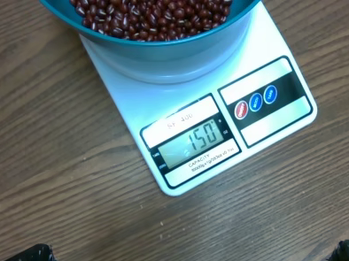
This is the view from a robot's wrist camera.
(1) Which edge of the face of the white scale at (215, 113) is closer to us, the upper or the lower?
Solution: The lower edge
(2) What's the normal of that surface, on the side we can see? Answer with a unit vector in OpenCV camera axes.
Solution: [0.02, -0.09, -1.00]
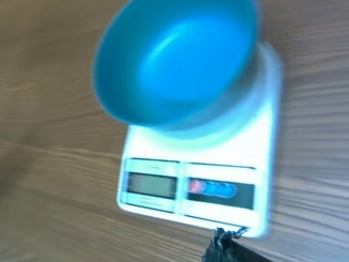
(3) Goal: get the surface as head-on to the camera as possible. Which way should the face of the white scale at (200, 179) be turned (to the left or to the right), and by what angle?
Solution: Turn it to the right by 22°
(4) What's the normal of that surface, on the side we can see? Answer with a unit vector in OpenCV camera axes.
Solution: [-0.44, -0.23, -0.87]
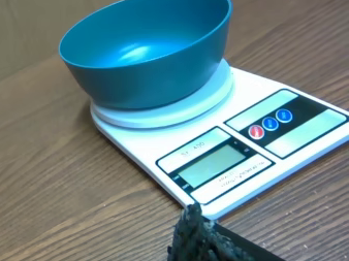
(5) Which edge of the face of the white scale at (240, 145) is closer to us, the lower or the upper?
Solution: The lower edge
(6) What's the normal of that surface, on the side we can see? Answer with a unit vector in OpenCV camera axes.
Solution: [-0.06, -0.71, -0.71]
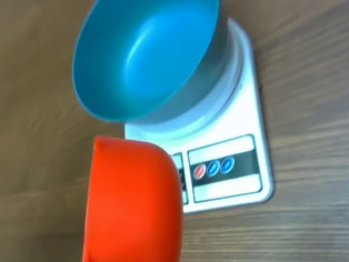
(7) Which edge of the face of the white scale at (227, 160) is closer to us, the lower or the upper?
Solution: The lower edge
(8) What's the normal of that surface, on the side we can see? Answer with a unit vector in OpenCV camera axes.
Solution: [-0.47, -0.21, -0.86]
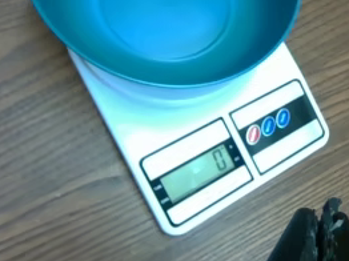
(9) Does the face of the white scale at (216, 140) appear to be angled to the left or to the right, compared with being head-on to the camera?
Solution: To the right
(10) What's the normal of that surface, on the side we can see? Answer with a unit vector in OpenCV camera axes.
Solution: [0.14, -0.06, -0.99]
